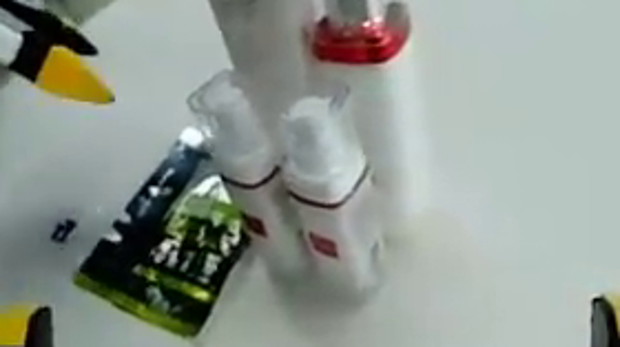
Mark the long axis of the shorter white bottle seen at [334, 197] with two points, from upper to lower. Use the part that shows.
[309, 97] and [359, 297]
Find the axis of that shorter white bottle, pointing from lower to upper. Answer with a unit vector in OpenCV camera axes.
x=-0.21, y=-0.77, z=-0.60
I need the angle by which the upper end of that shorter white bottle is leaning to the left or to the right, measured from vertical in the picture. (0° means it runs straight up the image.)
14° left
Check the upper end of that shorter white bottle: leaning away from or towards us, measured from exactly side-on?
towards
